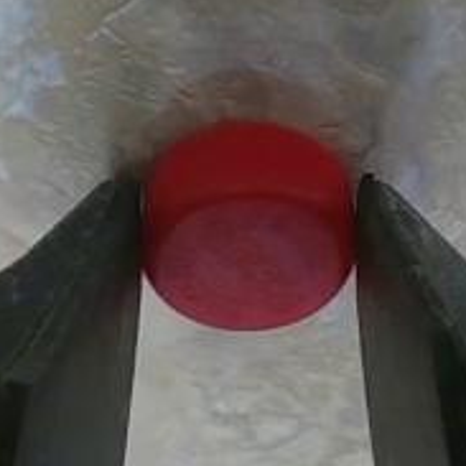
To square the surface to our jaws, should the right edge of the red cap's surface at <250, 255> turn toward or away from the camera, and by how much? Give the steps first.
Normal (right, down, forward): (0.01, 0.70, -0.72)
Line between the fingertips: (1.00, 0.00, -0.03)
Result: turn it 2 degrees toward the camera

